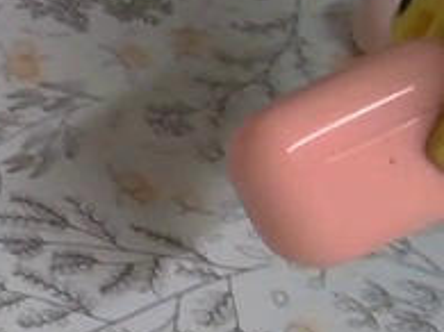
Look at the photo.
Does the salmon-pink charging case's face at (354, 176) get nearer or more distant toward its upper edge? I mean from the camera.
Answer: nearer
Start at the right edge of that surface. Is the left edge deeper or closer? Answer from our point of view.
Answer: closer
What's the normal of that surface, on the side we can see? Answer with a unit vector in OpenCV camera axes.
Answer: [0.42, 0.15, -0.90]
